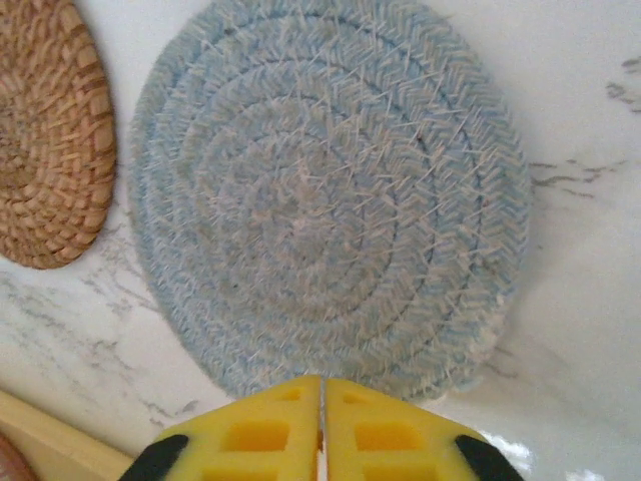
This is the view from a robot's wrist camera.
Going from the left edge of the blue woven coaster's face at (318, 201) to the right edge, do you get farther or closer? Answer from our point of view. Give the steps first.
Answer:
Normal (right, down, forward): x=-0.42, y=0.23, z=-0.88
Result: closer
